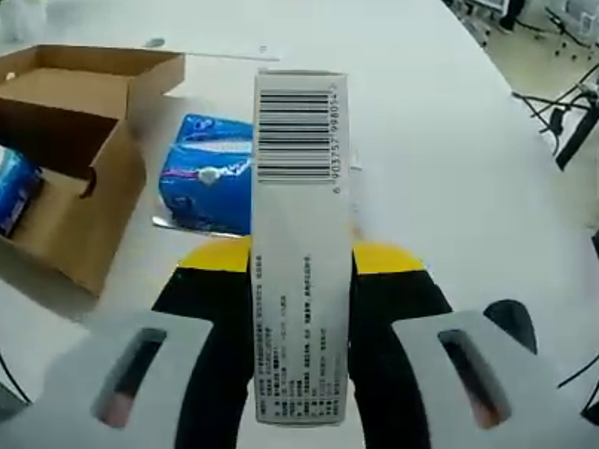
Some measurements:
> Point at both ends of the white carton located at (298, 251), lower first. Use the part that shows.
(295, 425) and (299, 72)
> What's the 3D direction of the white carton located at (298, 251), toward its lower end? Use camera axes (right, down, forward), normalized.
(-0.01, 0.99, 0.11)
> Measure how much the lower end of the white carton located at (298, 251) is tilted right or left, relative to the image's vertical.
Left by 1°.
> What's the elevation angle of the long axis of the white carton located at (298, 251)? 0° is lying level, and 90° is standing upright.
35°.
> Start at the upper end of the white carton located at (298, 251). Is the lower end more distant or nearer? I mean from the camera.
More distant.
